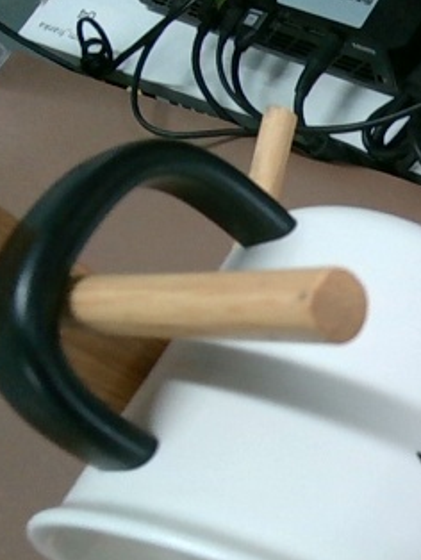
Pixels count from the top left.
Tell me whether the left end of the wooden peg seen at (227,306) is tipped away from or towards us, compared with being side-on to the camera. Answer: Away.
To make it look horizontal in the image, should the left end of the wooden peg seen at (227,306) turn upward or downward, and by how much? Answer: 0 degrees.
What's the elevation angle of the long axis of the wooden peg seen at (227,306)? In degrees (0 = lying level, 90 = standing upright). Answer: 26 degrees.
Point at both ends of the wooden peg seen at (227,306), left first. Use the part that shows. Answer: (69,307) and (366,305)
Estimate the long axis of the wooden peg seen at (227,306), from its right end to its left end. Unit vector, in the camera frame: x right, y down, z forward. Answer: x=-0.57, y=0.04, z=0.82
